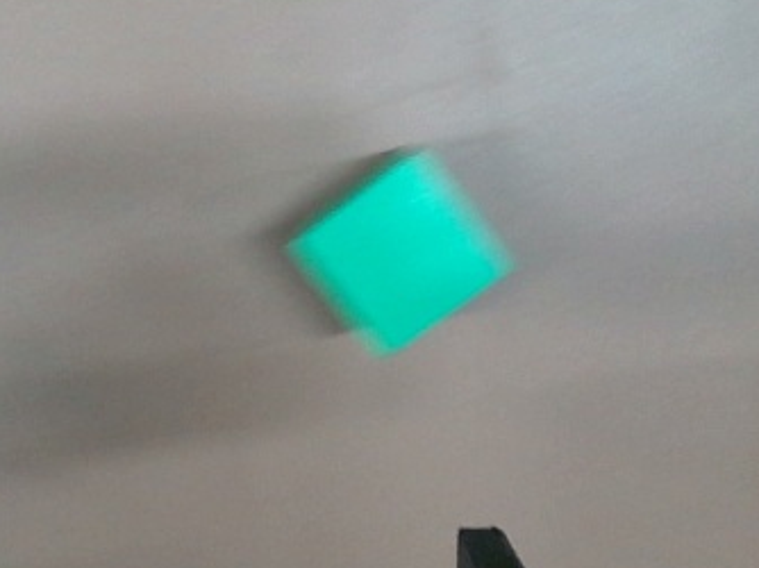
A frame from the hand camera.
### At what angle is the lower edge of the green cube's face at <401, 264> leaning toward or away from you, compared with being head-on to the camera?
Away from me by 12°.

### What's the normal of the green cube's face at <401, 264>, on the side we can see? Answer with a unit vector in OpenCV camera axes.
(0.05, 0.22, -0.97)

